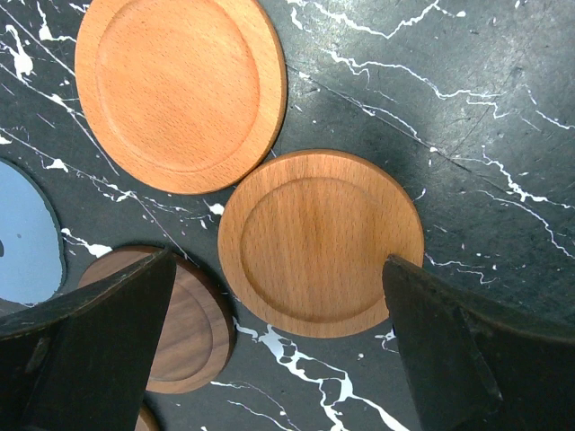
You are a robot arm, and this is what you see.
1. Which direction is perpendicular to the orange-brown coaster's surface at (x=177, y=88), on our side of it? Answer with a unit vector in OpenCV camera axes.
(-0.15, 0.31, -0.94)
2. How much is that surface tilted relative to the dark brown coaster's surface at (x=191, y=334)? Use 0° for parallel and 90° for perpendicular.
2 degrees
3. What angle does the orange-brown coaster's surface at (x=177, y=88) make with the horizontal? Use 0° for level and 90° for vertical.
0 degrees
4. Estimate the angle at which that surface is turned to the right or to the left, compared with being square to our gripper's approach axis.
10 degrees left
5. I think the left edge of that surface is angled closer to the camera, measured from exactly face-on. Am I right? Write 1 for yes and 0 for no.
0
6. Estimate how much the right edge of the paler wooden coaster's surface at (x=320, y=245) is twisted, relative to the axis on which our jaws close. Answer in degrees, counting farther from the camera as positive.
-9
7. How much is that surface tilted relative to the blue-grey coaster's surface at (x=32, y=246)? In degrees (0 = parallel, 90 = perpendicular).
2 degrees
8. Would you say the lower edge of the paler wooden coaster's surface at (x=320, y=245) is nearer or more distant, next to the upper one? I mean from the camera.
More distant
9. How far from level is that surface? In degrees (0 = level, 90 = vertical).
2 degrees
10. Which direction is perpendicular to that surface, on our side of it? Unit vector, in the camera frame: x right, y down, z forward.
(-0.16, 0.35, -0.92)
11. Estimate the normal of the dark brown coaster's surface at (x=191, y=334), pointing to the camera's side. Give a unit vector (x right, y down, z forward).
(-0.18, 0.32, -0.93)
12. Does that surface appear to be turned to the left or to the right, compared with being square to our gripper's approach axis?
Left
